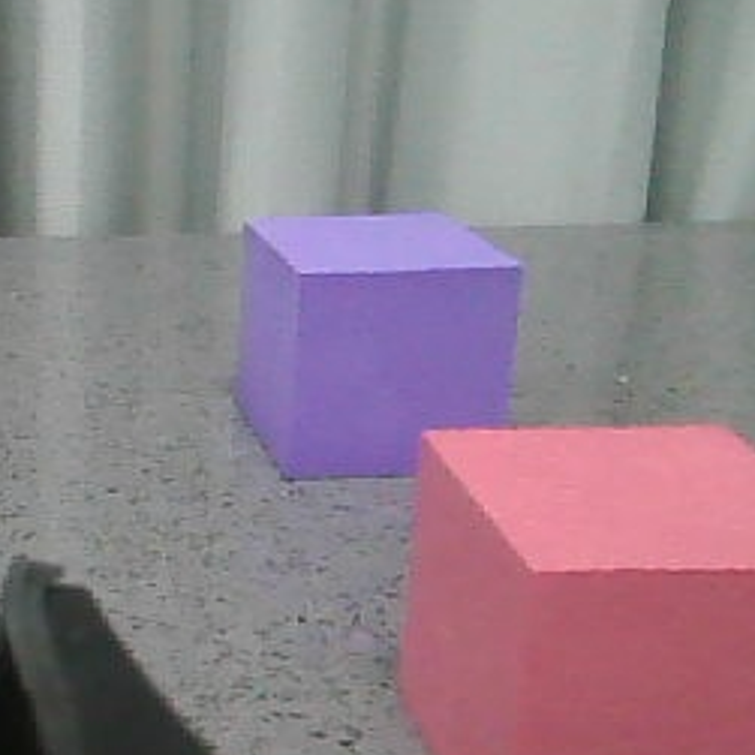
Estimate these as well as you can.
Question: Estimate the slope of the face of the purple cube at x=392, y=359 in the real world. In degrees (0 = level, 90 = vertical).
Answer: 90°

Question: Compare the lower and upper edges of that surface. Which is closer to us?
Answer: upper

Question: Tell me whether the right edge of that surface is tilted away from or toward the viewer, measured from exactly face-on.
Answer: away

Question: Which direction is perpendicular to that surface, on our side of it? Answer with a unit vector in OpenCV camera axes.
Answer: [0.29, 0.35, -0.89]

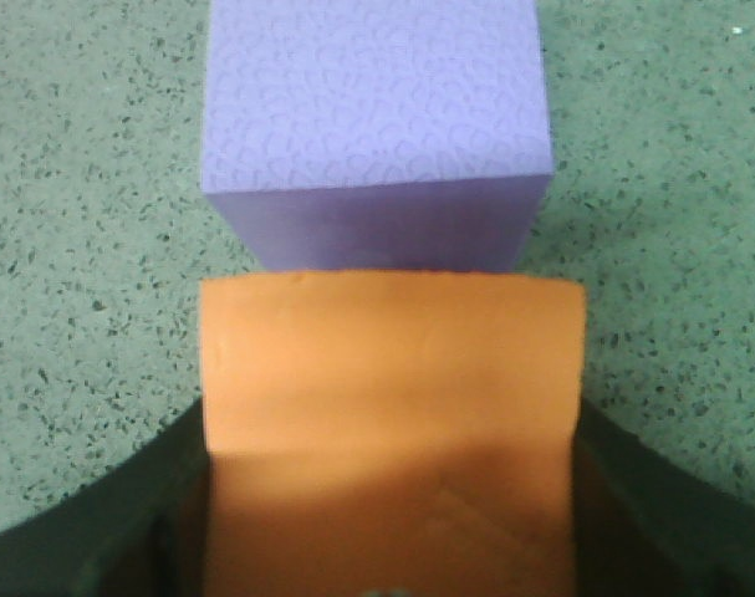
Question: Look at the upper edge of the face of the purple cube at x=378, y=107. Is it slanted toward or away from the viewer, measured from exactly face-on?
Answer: away

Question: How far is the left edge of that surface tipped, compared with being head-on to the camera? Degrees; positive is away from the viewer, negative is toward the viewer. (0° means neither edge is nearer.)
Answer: 7

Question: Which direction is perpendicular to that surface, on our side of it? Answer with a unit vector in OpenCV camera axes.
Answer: [-0.11, -0.24, -0.96]

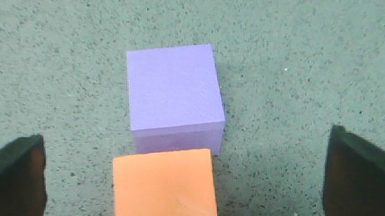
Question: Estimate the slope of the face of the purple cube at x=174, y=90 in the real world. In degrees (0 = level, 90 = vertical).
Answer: 2°

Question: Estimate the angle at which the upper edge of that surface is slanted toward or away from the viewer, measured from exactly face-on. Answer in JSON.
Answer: {"direction": "away", "degrees": 28}

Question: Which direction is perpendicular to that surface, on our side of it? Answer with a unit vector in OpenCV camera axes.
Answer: [0.00, -0.43, -0.90]

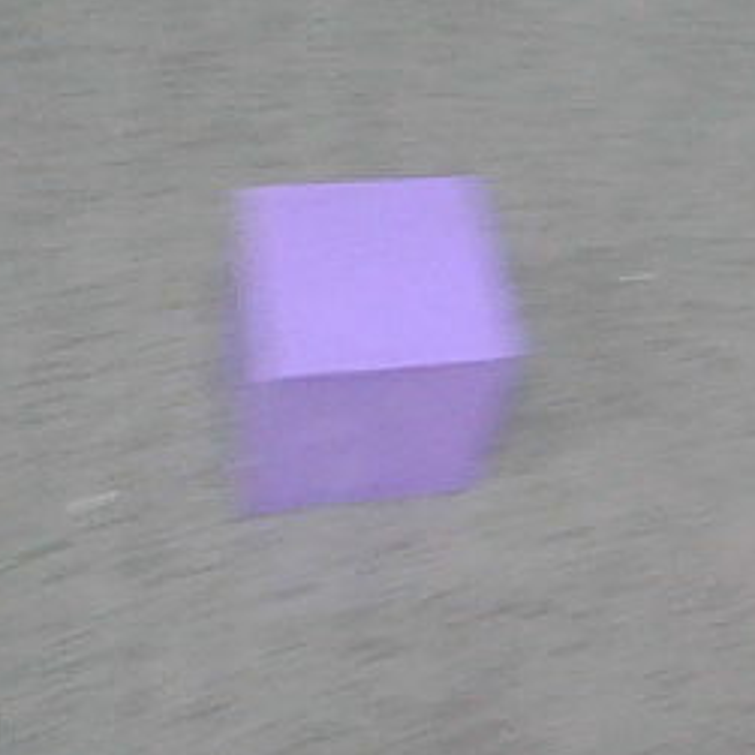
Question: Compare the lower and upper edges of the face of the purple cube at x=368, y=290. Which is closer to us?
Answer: lower

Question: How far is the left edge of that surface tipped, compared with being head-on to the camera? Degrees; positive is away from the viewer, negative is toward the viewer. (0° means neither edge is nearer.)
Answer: -6

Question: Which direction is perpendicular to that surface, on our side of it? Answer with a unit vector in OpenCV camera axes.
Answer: [0.09, -0.60, -0.80]

